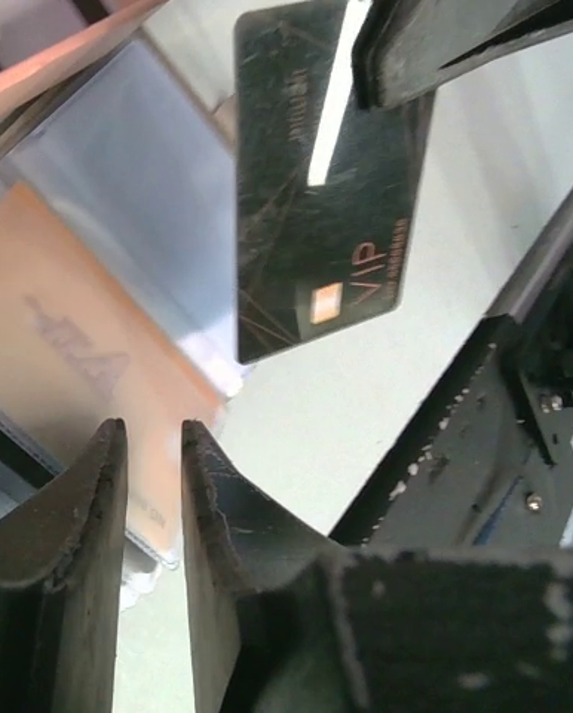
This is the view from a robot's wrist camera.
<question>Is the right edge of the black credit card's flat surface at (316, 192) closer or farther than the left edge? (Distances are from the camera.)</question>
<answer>Farther.</answer>
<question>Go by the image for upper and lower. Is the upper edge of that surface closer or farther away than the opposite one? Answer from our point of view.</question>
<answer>Closer.</answer>
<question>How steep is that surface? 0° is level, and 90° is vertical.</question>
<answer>40 degrees.</answer>
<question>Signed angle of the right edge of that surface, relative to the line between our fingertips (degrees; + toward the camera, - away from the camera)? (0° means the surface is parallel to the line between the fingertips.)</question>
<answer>-25</answer>
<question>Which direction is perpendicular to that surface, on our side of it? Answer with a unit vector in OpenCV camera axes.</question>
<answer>(0.56, 0.54, -0.63)</answer>
